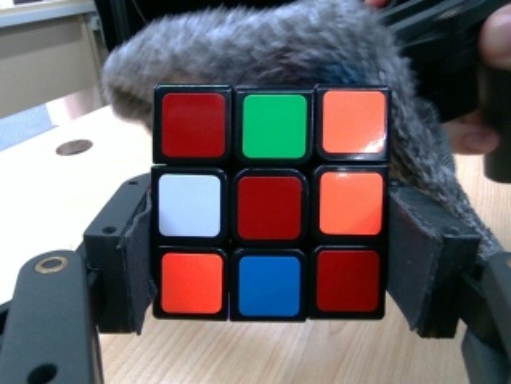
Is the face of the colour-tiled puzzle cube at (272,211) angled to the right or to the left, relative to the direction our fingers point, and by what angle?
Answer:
Left by 3 deg
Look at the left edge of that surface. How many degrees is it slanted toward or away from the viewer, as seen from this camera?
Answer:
Toward by 4 deg
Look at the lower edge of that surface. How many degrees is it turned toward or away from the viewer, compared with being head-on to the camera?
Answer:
Away by 6 deg
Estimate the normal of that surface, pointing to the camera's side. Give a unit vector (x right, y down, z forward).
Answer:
x=0.03, y=0.05, z=-1.00
